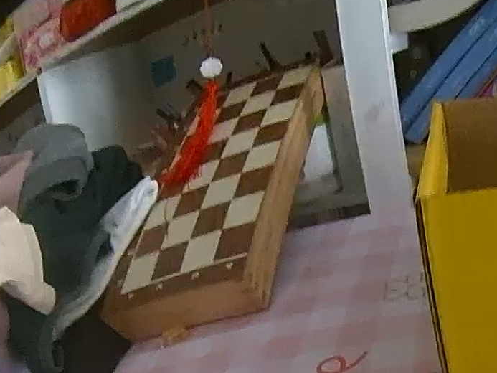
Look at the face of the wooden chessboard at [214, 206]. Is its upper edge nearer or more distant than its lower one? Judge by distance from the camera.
More distant.
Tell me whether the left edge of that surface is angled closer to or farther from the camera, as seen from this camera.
Farther.
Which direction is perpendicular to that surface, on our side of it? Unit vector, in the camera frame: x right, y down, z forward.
(-0.43, -0.70, -0.57)
